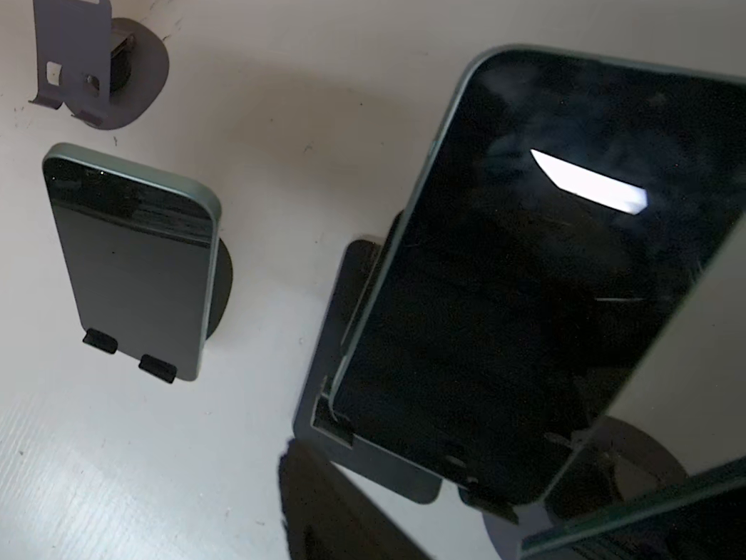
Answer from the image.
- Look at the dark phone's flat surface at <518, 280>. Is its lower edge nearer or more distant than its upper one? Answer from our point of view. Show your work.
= Normal (right, down, forward): [-0.02, 0.44, -0.90]
Result: more distant
